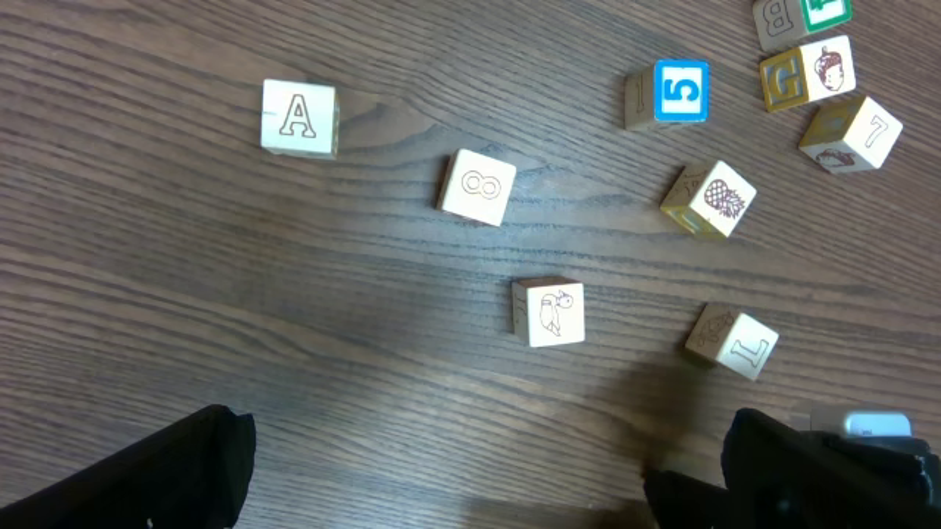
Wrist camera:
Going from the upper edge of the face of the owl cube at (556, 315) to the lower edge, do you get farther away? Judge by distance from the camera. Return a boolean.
true
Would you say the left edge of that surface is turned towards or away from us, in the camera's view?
towards us
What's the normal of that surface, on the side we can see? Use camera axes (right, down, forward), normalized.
[0.16, 0.10, -0.98]
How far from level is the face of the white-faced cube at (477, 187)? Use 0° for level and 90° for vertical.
1 degree
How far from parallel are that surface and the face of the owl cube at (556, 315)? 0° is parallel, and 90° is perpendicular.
1 degree
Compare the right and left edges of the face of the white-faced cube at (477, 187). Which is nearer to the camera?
the left edge
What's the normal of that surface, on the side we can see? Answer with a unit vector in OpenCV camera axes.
[0.17, 0.09, -0.98]
